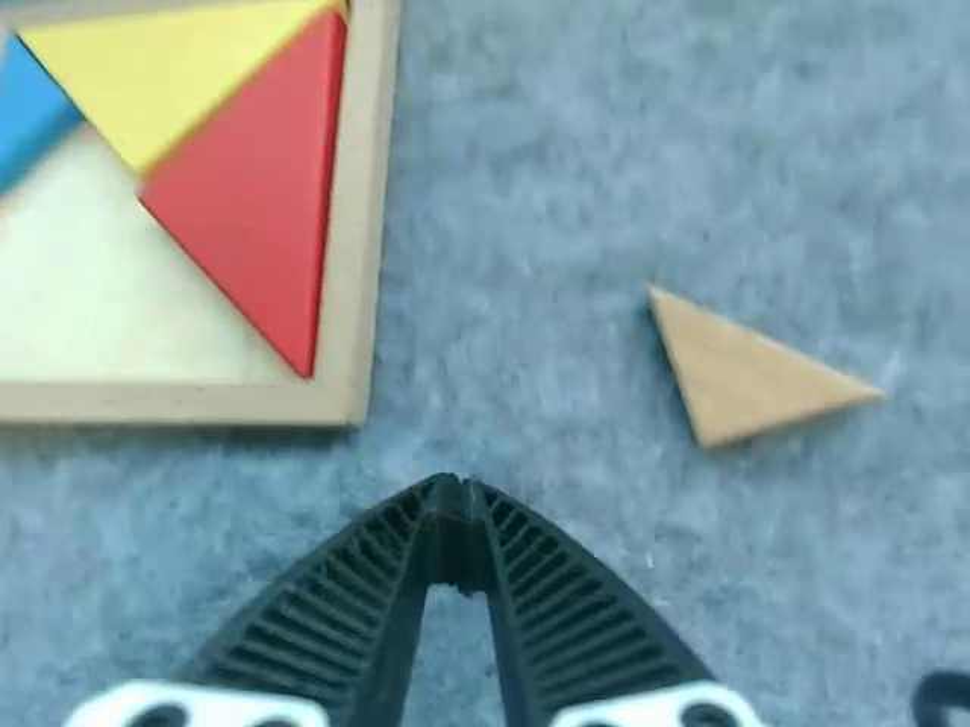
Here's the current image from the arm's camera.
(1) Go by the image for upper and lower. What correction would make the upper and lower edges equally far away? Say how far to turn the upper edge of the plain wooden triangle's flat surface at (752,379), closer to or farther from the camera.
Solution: Turn it 9 degrees closer to the camera.
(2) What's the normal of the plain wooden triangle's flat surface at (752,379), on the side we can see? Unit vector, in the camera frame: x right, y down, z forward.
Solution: [-0.25, -0.18, -0.95]
